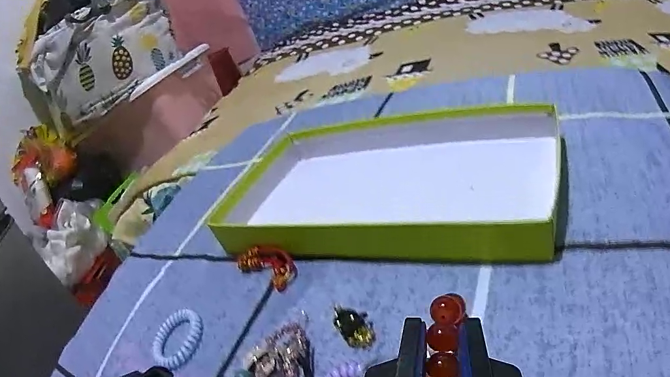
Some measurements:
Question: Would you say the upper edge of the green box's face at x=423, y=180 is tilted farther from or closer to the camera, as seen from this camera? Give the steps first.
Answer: Normal (right, down, forward): (-0.38, -0.79, -0.49)
Result: farther

